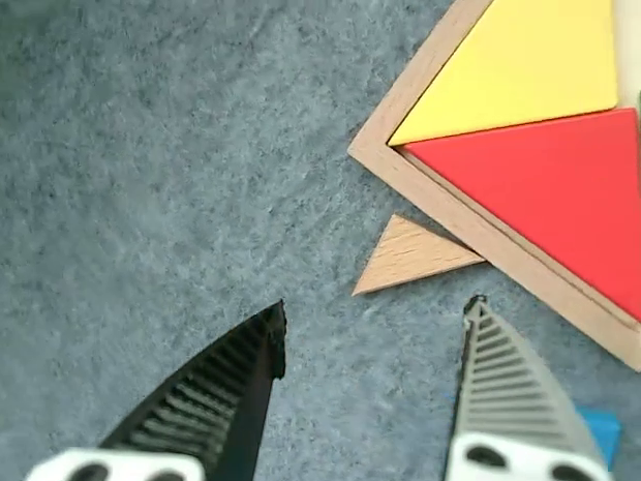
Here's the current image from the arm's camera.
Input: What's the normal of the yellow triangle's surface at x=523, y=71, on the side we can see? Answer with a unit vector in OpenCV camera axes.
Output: [-0.26, 0.14, -0.96]
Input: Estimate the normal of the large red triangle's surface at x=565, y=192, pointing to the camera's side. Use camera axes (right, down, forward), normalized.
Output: [-0.26, 0.18, -0.95]
